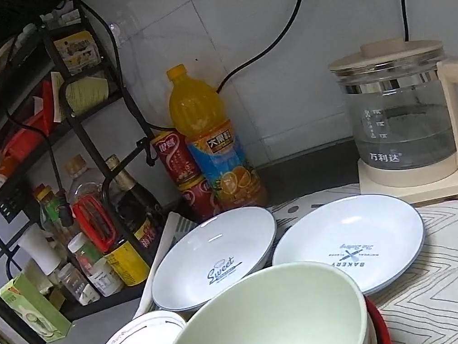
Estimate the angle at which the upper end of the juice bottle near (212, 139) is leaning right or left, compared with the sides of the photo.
26° left

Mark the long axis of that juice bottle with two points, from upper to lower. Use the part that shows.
(176, 65) and (249, 213)

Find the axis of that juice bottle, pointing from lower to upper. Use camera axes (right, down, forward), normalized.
x=-0.45, y=-0.87, z=-0.22

